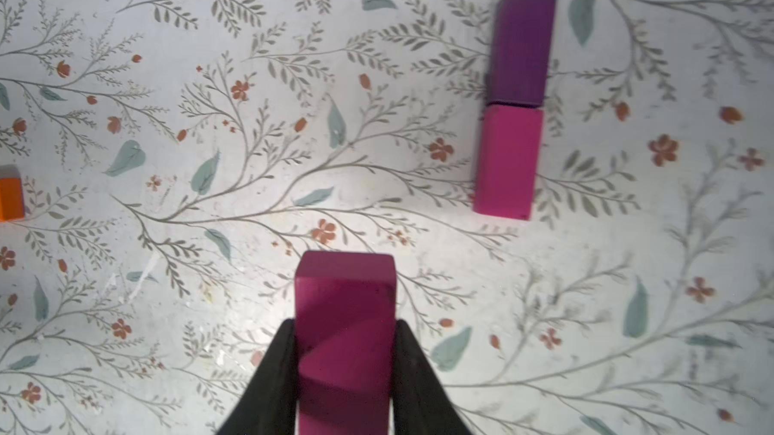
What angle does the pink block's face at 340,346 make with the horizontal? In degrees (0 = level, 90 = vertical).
12 deg
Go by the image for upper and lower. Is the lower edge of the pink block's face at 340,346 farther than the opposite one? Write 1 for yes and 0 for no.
1
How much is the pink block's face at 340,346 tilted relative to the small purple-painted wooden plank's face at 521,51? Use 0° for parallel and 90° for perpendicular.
15 deg
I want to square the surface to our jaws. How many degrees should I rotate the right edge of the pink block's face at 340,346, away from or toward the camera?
Turn it 5 deg toward the camera
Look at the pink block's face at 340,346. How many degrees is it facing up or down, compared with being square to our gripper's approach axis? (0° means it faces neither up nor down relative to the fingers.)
22 deg up
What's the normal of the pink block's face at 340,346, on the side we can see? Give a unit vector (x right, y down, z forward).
x=0.22, y=0.21, z=-0.95
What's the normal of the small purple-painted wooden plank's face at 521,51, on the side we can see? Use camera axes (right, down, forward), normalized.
x=-0.02, y=0.13, z=-0.99
